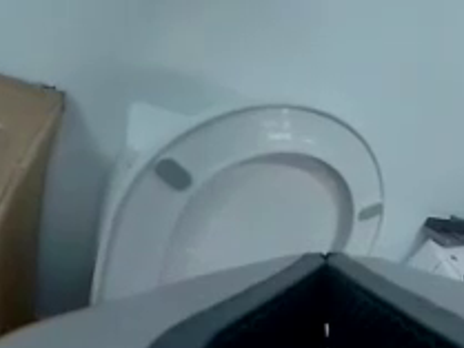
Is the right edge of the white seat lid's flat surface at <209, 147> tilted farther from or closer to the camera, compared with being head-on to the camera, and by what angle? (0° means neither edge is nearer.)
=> 11 degrees farther
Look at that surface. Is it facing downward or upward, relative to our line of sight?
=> down
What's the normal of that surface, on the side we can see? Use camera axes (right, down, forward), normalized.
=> x=0.24, y=0.44, z=-0.86
